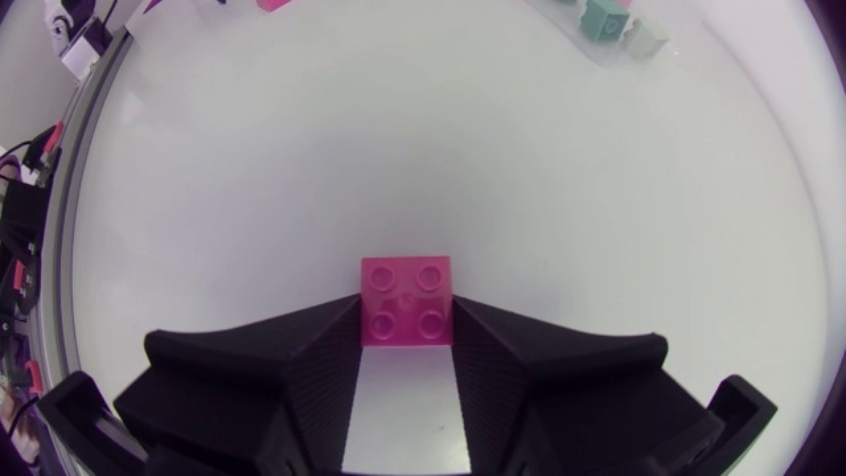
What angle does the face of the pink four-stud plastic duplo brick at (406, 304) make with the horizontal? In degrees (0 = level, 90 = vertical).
1 degree
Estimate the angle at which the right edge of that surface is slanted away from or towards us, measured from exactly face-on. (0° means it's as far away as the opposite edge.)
3 degrees towards us
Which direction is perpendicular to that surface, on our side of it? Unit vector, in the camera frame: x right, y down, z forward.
(0.00, -0.26, -0.97)
